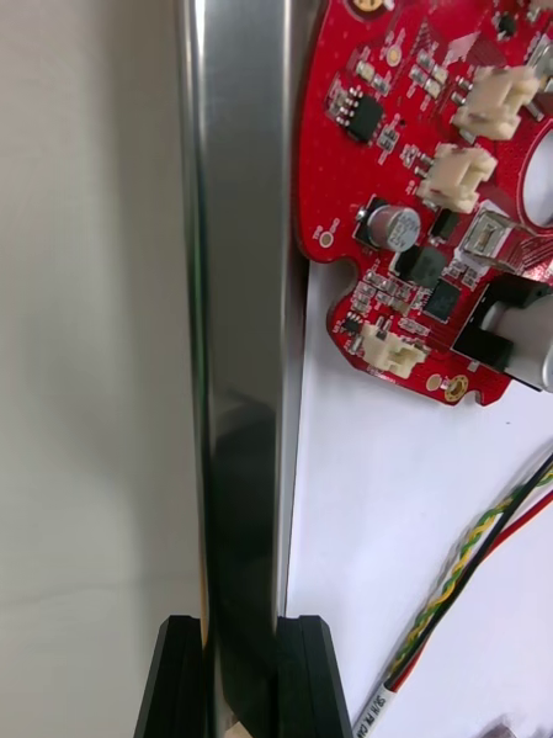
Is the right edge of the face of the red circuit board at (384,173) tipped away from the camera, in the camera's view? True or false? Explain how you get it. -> Normal (right, down, forward): [0.31, 0.33, -0.89]
Result: true
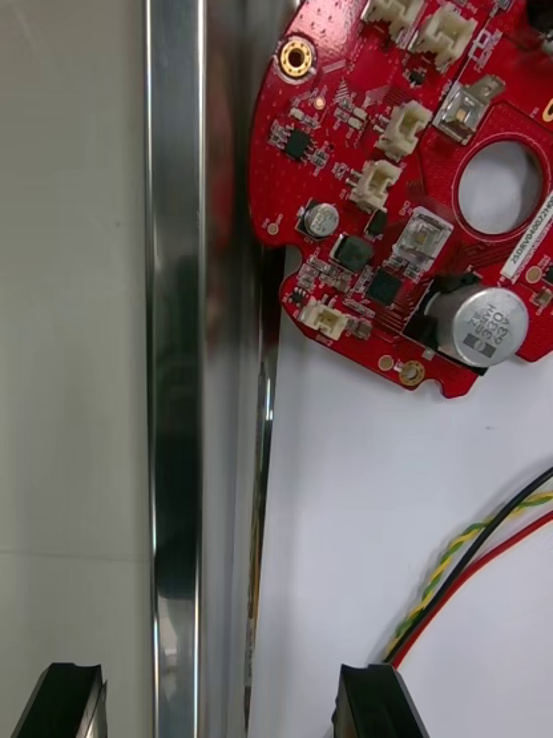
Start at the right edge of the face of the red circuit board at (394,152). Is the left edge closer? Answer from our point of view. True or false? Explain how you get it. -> Normal (right, down, forward): [0.16, 0.23, -0.96]
Result: true
